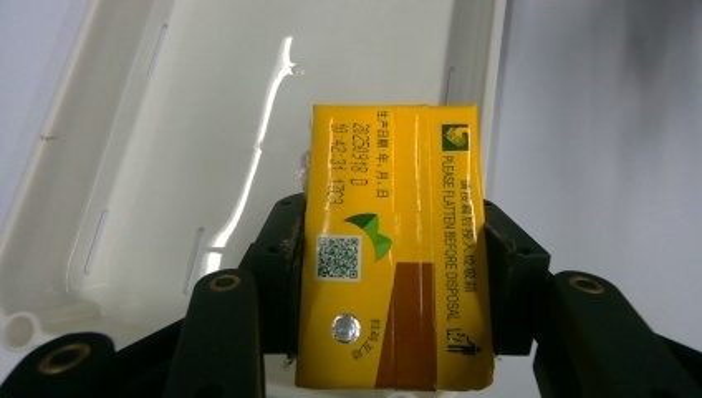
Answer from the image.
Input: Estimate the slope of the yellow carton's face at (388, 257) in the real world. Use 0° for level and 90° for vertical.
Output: 5 deg
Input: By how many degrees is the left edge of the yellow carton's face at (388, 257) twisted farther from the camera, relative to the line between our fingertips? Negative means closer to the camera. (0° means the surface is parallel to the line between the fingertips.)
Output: 1
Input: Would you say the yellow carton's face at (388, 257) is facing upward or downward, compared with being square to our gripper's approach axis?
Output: up
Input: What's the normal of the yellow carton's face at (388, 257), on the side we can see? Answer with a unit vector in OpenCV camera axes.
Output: (-0.02, -0.27, -0.96)
